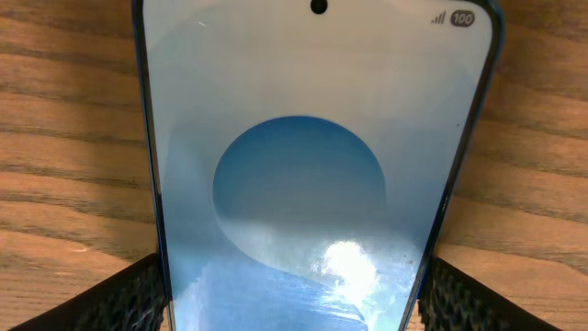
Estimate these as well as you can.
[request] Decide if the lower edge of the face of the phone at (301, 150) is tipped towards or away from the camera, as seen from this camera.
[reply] Away.
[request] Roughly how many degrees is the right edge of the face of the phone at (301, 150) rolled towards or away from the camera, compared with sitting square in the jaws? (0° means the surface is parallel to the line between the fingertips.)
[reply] 0 degrees.
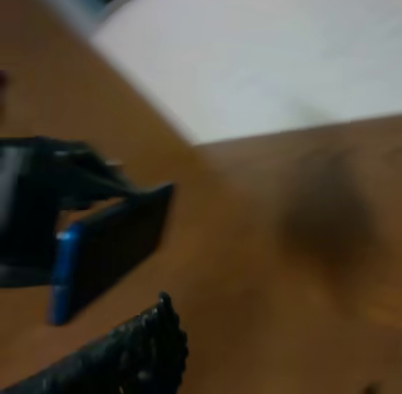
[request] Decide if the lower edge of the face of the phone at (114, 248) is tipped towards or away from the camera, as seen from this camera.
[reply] Away.
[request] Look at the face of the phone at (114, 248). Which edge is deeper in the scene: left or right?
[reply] Right.
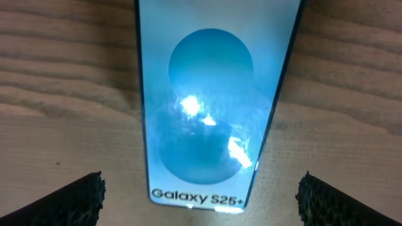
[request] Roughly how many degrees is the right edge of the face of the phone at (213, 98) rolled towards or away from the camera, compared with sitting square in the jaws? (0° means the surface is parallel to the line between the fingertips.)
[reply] Towards by 1 degree.
